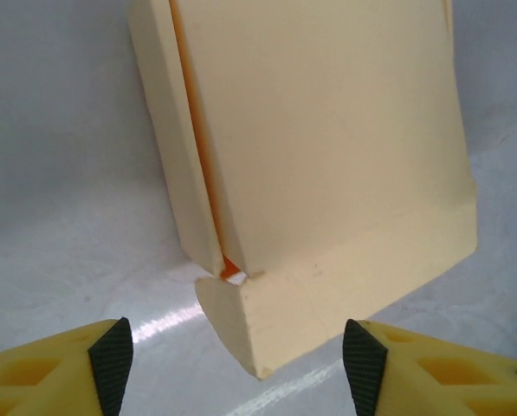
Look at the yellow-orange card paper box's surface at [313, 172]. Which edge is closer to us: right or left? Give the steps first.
Normal (right, down, forward): (0.52, 0.04, -0.85)
Result: left
